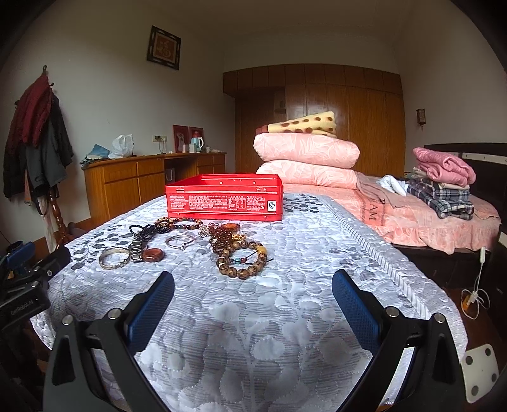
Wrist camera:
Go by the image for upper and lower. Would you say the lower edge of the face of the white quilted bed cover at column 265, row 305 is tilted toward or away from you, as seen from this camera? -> toward me
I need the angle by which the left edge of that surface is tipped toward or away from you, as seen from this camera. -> toward me by 2°
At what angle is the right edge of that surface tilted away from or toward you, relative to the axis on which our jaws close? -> 0°
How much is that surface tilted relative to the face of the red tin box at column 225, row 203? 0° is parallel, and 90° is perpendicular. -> 90°
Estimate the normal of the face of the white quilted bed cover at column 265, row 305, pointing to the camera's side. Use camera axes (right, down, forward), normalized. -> [0.00, -0.97, -0.25]
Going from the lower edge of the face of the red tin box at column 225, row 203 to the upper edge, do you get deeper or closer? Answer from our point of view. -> closer
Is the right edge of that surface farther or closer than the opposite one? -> closer
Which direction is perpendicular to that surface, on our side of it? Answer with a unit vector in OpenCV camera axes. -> [-0.08, 0.25, -0.97]
